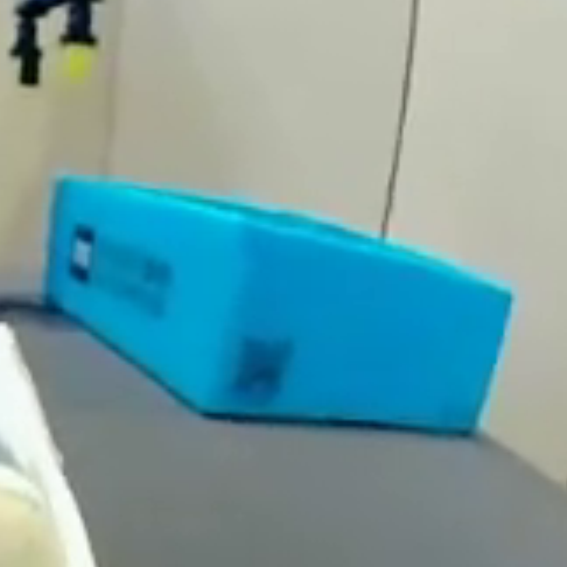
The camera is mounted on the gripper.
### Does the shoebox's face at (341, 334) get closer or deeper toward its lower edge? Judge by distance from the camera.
Deeper.

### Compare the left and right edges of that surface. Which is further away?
The right edge.

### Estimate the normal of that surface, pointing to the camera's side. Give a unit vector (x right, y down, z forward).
x=0.56, y=0.22, z=-0.80

